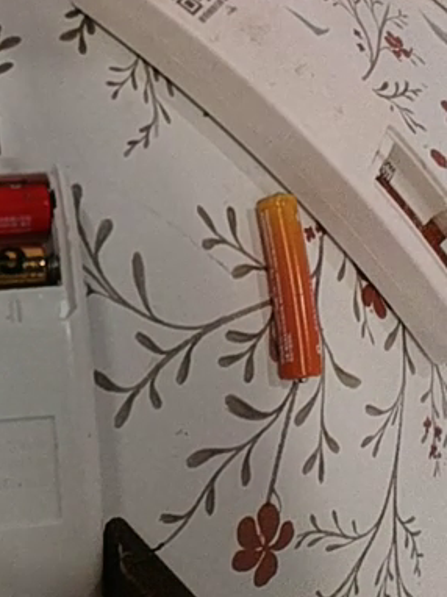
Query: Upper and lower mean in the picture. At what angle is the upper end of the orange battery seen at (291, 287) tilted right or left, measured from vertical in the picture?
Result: Left by 8°
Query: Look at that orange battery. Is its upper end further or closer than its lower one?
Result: Further
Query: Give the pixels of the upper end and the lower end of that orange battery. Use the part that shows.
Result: (274, 196) and (301, 379)
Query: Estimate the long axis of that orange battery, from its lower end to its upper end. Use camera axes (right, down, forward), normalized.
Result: [-0.13, -0.98, 0.17]
